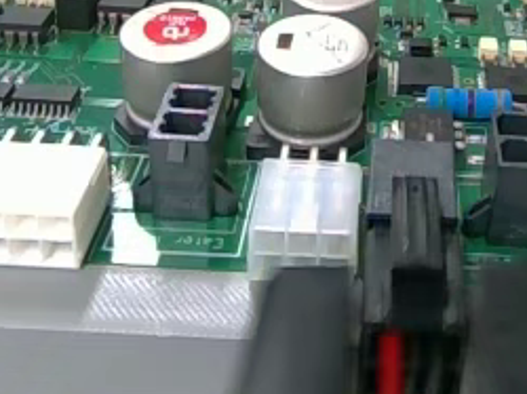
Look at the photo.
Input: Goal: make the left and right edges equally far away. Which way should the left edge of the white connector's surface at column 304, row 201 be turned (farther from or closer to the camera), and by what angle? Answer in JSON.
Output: {"turn": "farther", "degrees": 4}
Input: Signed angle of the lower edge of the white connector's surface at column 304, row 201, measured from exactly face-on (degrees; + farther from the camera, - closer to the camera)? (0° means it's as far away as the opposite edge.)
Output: -39
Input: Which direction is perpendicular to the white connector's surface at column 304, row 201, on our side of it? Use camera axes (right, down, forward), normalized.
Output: [0.02, -0.64, -0.77]
